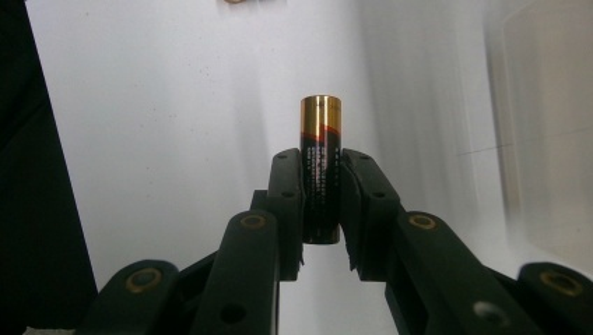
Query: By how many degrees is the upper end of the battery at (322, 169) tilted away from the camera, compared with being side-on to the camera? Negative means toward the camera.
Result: 5
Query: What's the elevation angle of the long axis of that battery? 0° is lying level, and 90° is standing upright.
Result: 9 degrees
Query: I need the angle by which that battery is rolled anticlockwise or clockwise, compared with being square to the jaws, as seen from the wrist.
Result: Clockwise by 1 degree
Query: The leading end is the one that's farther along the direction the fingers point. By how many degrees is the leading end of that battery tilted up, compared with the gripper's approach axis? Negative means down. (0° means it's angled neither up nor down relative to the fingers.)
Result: 67
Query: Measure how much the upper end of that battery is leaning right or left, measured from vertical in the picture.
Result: Right by 1 degree
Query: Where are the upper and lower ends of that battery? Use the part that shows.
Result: (323, 95) and (321, 243)
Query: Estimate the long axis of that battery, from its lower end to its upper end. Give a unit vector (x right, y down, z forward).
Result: (0.02, -1.00, 0.09)
